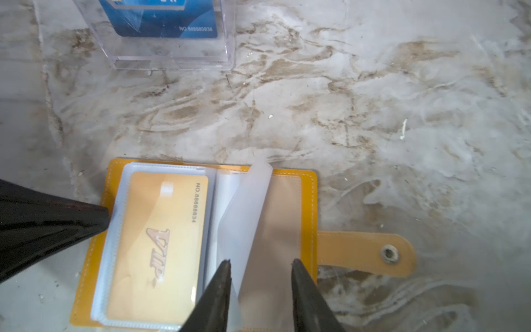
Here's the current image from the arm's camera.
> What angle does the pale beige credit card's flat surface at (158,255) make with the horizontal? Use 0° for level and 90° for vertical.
1 deg
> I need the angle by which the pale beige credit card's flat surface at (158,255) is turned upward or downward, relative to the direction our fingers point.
upward by 39 deg
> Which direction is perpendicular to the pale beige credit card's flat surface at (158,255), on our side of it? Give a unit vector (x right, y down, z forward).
[0.02, -0.20, -0.98]
